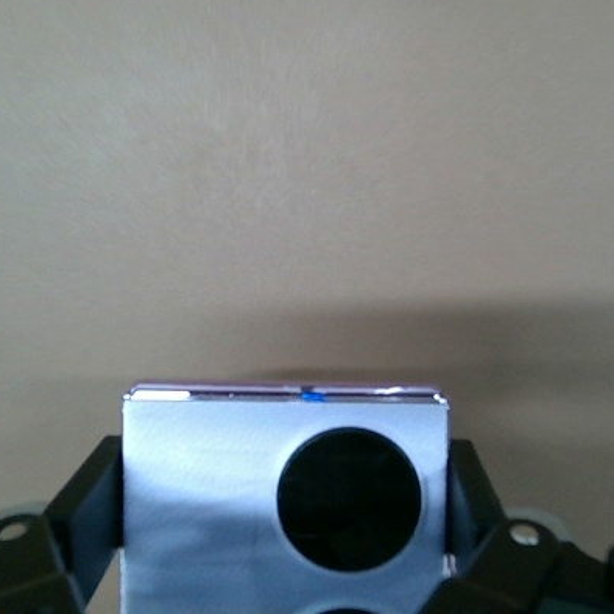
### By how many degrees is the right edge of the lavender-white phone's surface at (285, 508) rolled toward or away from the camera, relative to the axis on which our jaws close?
1° toward the camera

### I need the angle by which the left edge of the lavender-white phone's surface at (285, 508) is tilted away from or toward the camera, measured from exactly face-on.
5° away from the camera

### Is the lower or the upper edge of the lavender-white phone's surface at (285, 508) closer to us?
the upper edge

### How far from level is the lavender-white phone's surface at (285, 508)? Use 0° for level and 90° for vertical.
2°

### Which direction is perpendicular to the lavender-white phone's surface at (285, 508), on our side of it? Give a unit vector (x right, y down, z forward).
x=-0.05, y=0.10, z=-0.99

